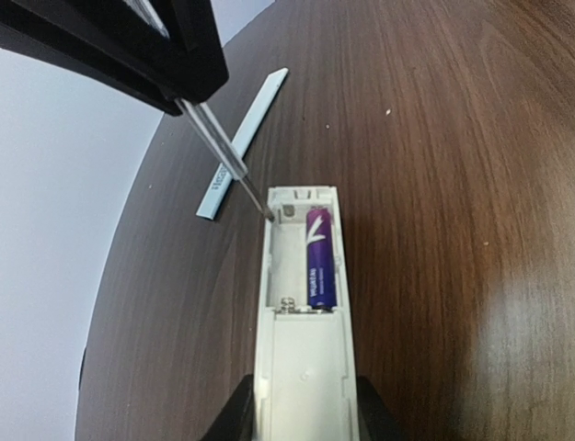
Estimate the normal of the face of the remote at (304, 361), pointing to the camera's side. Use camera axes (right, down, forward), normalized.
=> (-0.09, -0.69, -0.72)
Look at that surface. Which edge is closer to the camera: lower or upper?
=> lower
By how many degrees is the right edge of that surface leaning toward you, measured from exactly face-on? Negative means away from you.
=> 3
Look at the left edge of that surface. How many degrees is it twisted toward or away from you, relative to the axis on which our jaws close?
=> 3 degrees away
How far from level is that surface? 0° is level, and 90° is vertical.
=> 40 degrees
